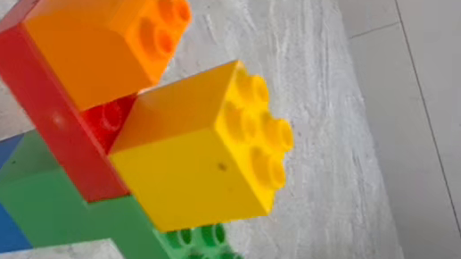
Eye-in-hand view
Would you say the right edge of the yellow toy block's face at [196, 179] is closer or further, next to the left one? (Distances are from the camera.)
Closer
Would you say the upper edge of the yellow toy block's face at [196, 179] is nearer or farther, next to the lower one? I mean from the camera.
Nearer
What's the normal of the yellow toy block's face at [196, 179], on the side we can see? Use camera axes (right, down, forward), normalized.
[-0.21, 0.60, -0.77]
